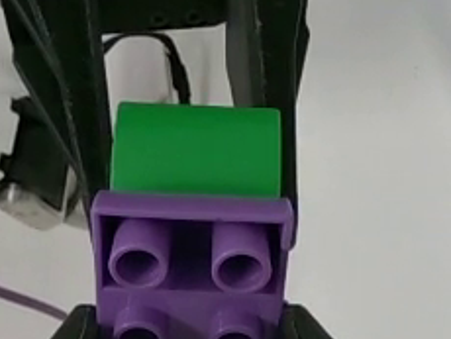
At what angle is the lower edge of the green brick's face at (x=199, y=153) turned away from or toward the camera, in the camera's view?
Toward by 29°
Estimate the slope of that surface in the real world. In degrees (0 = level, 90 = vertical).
56°
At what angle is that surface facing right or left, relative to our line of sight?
Right by 4°
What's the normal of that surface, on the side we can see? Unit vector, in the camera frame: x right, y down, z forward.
[0.10, -0.47, -0.88]
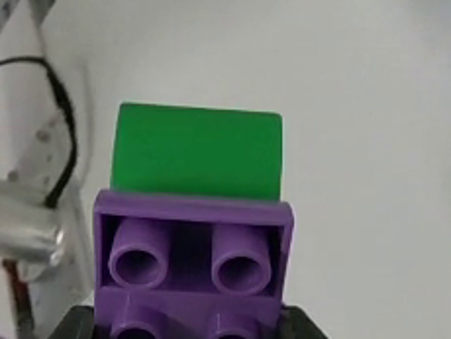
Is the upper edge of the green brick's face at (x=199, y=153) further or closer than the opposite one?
Further
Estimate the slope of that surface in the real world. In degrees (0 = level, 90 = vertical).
55°
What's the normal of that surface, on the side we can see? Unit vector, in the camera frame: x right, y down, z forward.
[0.10, -0.56, -0.82]
